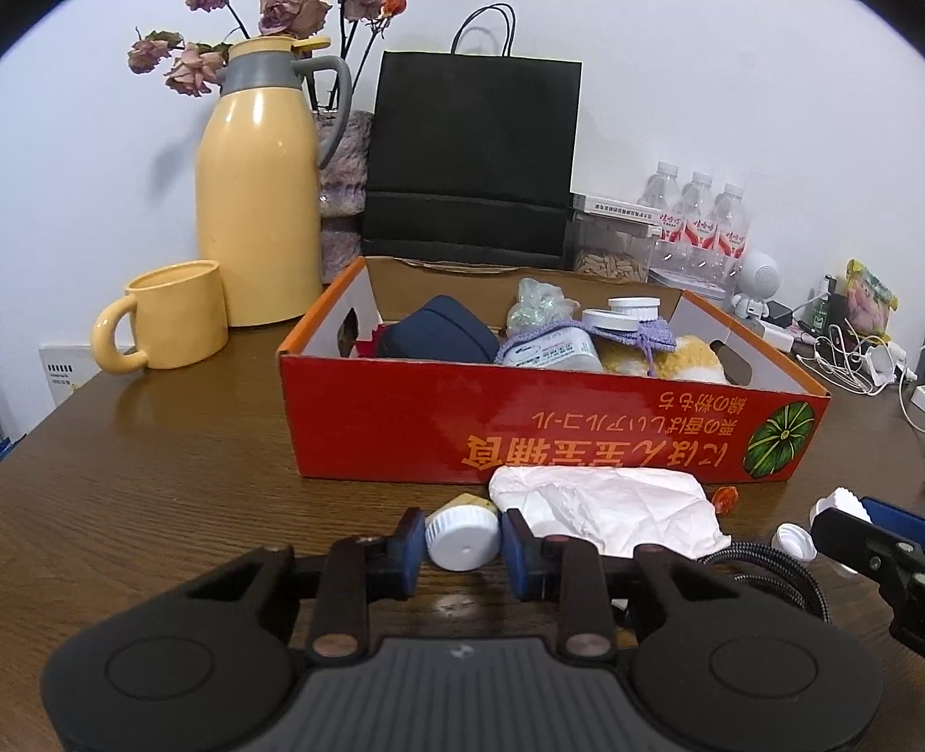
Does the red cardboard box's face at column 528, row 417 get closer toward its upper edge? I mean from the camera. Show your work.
Normal (right, down, forward): (0.04, 0.49, -0.87)
Result: yes
